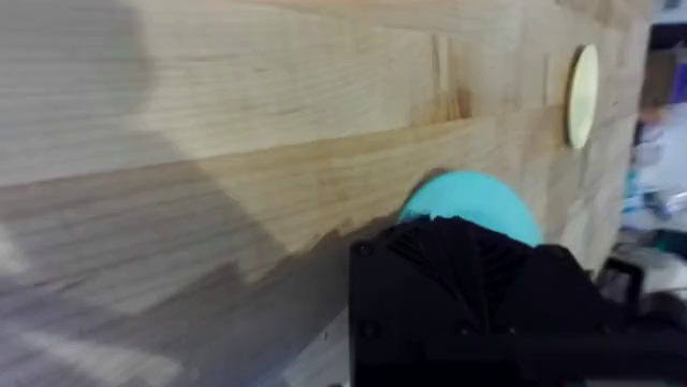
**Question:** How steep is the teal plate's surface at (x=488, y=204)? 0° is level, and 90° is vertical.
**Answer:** 25 deg

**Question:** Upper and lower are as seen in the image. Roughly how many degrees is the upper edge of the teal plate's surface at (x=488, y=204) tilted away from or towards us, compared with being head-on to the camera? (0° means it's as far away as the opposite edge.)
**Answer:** 0 deg

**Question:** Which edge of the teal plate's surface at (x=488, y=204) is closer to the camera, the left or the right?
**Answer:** the left edge

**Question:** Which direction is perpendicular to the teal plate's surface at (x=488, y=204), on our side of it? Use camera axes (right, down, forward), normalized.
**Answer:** (0.43, -0.02, -0.90)

